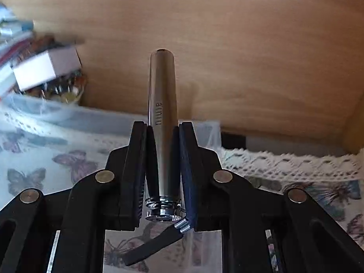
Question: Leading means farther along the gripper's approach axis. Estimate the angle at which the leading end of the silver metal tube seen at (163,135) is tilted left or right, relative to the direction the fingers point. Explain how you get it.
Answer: Ends: upper (162,49); lower (164,220)
Axis, lower to upper (right, down, forward): x=-0.05, y=-0.88, z=0.48
Fingers: x=-0.08, y=-0.50, z=0.86
Result: 0 degrees

